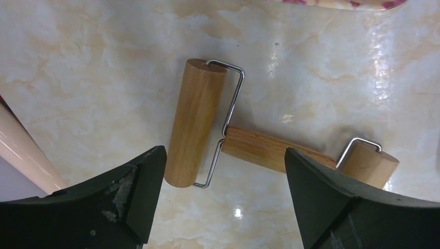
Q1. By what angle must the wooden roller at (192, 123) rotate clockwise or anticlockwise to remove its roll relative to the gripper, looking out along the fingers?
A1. turn it anticlockwise by 16 degrees

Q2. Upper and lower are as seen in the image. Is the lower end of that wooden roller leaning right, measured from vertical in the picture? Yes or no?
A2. no

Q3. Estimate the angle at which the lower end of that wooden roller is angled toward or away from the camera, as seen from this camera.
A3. away by 30 degrees

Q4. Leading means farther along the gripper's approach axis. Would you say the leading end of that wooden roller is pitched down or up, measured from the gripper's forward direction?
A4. up

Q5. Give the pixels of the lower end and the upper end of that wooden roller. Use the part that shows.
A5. (177, 187) and (206, 60)

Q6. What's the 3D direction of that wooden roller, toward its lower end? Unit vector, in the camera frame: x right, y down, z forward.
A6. [-0.25, 0.86, 0.44]

